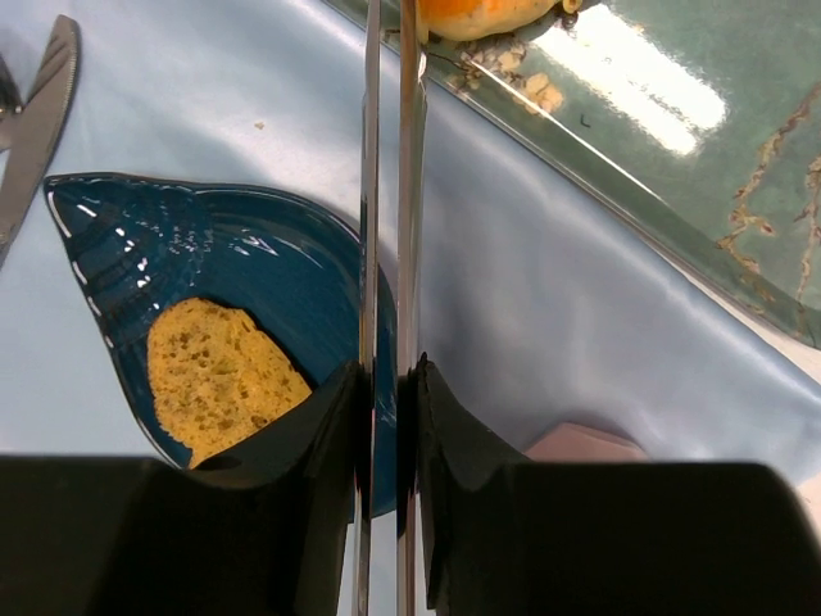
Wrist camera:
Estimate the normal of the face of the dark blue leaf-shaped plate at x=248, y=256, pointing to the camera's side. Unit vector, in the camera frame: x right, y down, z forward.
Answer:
(-0.26, 0.47, -0.84)
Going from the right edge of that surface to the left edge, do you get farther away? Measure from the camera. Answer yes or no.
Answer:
yes
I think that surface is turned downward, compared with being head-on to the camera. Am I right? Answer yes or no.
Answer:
yes
